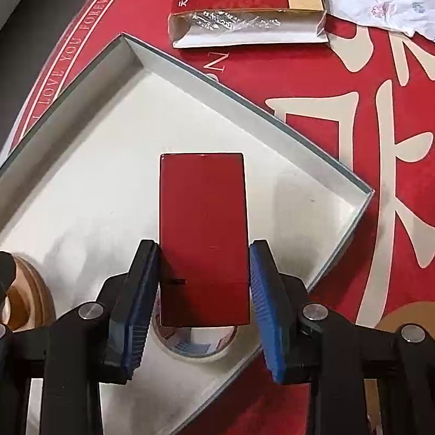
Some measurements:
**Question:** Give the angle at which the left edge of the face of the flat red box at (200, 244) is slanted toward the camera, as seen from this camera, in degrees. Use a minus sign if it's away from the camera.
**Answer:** -3

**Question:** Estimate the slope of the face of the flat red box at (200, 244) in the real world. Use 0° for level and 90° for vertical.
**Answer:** 9°

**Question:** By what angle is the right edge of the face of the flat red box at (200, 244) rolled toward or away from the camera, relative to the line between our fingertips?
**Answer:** 2° toward

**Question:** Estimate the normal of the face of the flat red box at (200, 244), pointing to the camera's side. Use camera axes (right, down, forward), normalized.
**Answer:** (0.00, -0.09, -1.00)

